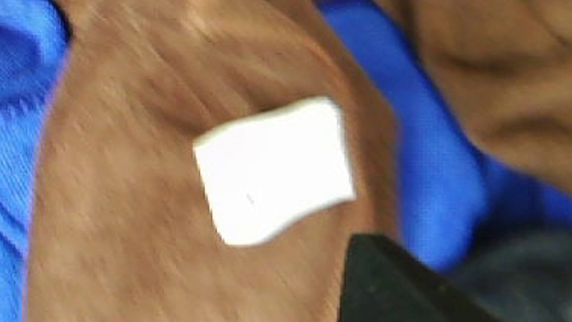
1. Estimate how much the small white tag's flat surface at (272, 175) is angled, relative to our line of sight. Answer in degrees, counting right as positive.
24
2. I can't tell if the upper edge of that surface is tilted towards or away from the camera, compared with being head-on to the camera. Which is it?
Towards
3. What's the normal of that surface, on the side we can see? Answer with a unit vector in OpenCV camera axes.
x=0.39, y=0.36, z=-0.85
